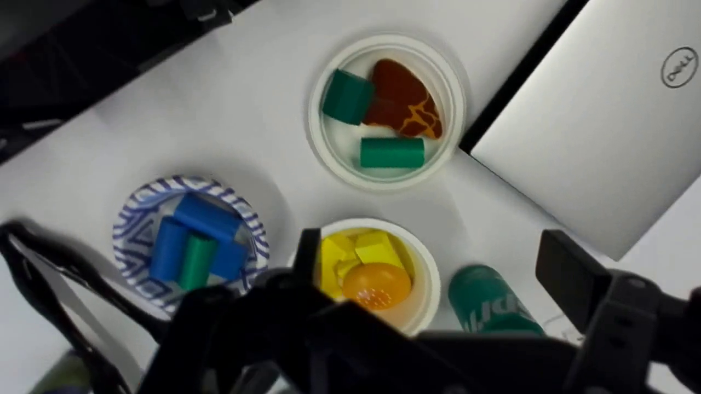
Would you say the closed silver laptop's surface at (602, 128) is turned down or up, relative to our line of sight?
Down.
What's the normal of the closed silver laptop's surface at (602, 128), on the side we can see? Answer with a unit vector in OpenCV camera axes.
[0.04, 0.33, -0.94]
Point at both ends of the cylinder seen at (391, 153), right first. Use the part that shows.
(424, 153) and (359, 153)
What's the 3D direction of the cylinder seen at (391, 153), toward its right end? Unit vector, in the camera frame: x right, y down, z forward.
[1.00, -0.01, 0.08]
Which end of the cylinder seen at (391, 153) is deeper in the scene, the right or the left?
Right.
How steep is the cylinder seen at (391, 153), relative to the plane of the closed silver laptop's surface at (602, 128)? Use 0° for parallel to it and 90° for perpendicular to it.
2 deg.
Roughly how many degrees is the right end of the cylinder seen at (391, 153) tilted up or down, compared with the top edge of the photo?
0 deg.
